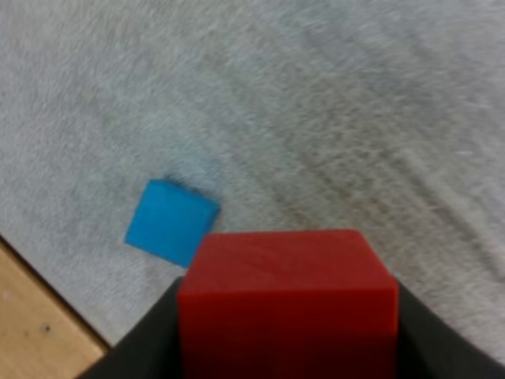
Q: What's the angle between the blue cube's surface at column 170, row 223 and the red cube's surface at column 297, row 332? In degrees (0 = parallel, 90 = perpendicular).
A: 8°
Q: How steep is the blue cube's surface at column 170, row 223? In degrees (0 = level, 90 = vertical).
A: 3°
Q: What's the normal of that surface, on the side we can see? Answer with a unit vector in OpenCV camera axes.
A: (0.01, -0.01, -1.00)
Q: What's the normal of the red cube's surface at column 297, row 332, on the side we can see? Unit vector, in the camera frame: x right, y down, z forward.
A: (0.01, 0.13, -0.99)
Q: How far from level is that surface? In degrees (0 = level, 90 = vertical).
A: 7°
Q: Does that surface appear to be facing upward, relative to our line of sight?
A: nope
